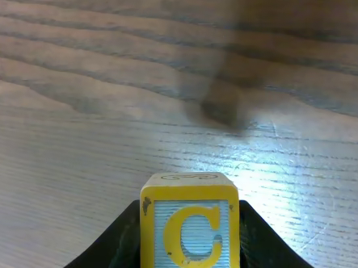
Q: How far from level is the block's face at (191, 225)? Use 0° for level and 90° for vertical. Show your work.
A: Normal (right, down, forward): (-0.03, -0.05, -1.00)
Up: (-0.30, 0.38, -0.87)
Result: 31°
